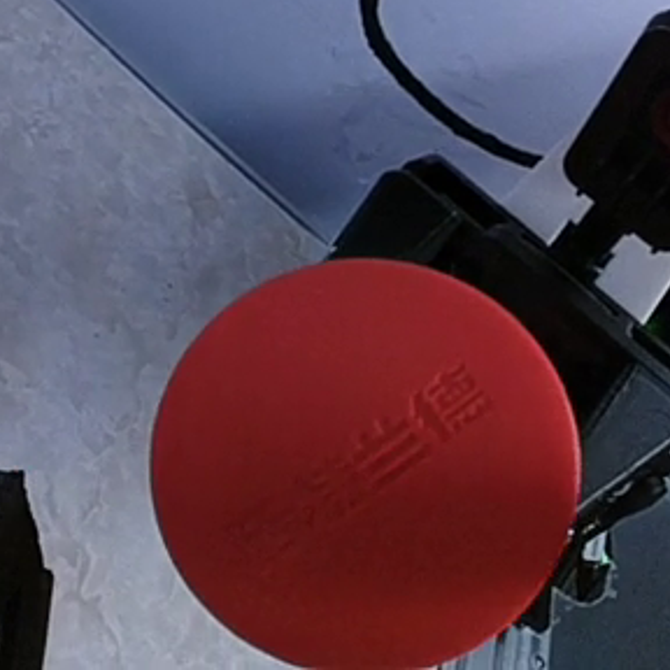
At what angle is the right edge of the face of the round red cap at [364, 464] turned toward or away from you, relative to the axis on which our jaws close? 2° away from me
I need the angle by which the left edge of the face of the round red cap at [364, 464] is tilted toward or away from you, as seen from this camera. 0°
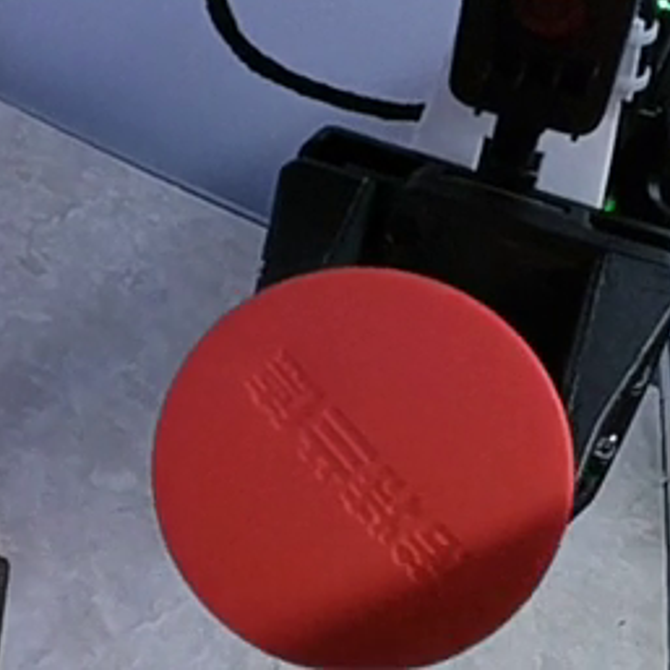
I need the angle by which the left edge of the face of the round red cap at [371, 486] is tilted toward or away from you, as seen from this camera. 7° away from me
